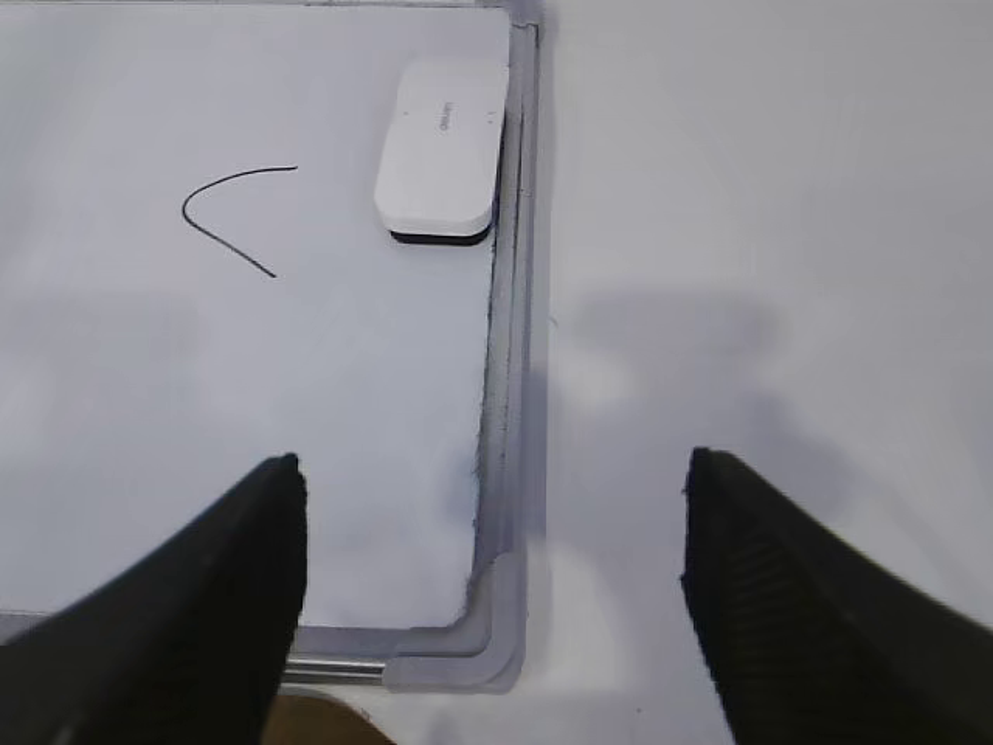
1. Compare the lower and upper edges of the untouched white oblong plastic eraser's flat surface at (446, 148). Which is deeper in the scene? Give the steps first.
Normal (right, down, forward): x=-0.07, y=-0.52, z=-0.85
Result: upper
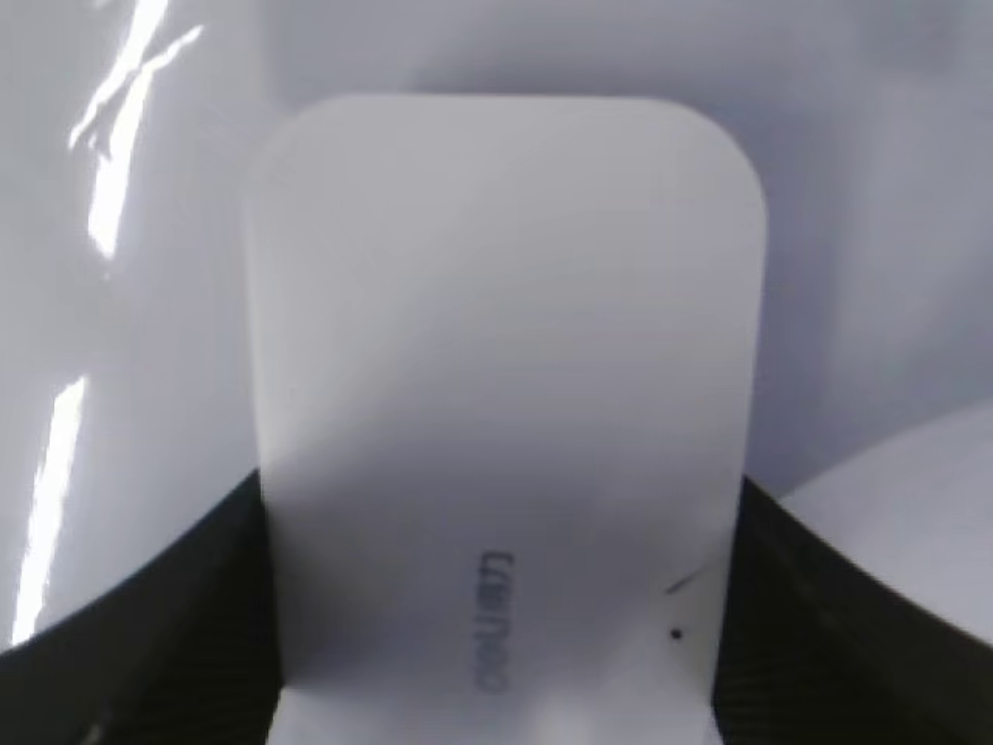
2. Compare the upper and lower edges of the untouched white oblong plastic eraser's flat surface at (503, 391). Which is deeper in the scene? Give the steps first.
Normal (right, down, forward): x=-0.10, y=0.35, z=-0.93
Result: lower
